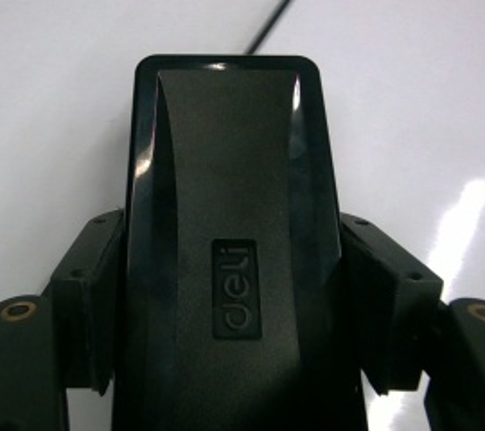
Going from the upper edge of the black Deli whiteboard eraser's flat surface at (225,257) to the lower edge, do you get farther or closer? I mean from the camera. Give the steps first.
Normal (right, down, forward): [0.14, -0.38, -0.91]
Result: Closer.
